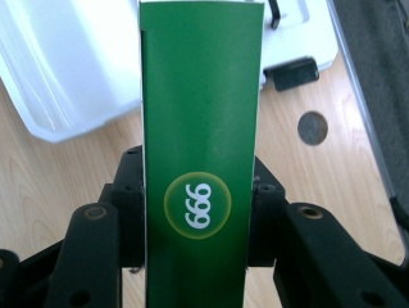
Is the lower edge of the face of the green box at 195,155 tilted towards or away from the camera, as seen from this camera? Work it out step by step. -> Normal (right, down, forward): [0.14, 0.21, -0.97]
Result: away
